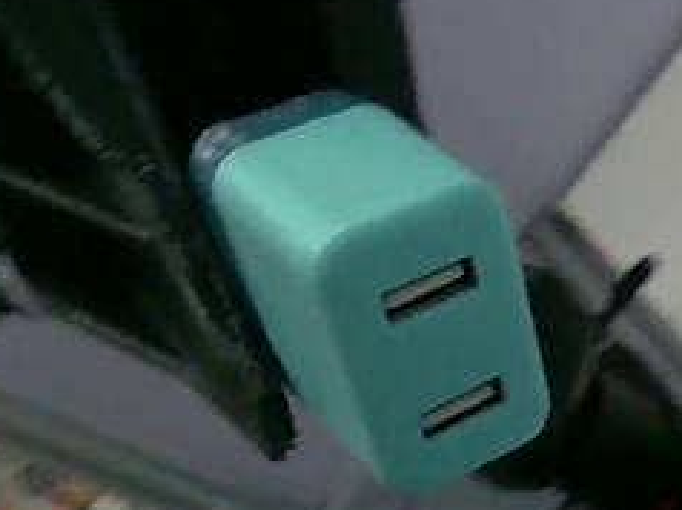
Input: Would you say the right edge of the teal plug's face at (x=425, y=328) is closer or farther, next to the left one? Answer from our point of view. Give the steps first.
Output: Normal (right, down, forward): [0.31, 0.32, -0.90]
Result: farther
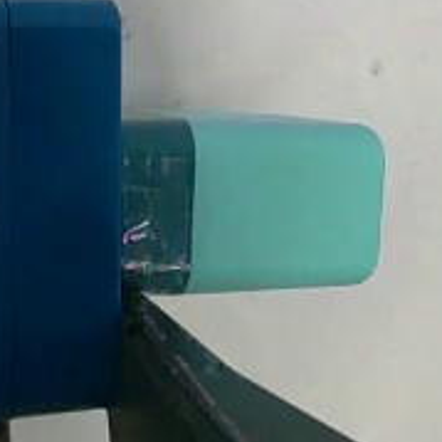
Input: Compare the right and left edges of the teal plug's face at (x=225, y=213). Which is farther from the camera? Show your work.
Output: Normal (right, down, forward): [0.46, 0.06, -0.89]
Result: the right edge
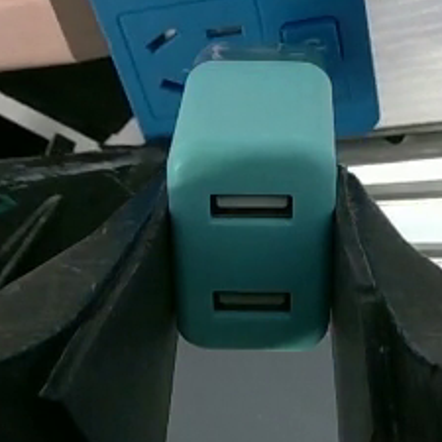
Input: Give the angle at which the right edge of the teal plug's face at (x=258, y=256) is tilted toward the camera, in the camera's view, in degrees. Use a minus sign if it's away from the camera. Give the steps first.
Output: Normal (right, down, forward): [-0.07, 0.54, -0.84]
Result: 2
